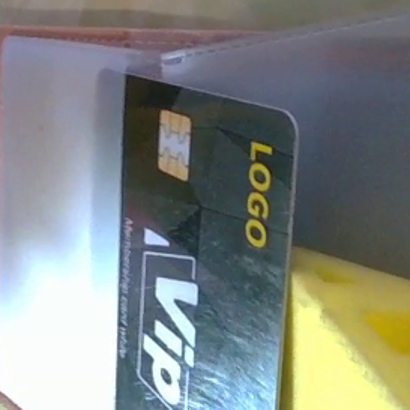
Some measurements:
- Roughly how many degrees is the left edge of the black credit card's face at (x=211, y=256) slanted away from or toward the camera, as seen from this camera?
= Away by 47 deg
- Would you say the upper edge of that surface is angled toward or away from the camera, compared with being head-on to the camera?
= Toward
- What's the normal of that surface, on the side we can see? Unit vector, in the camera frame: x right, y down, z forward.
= x=-0.71, y=0.17, z=-0.68
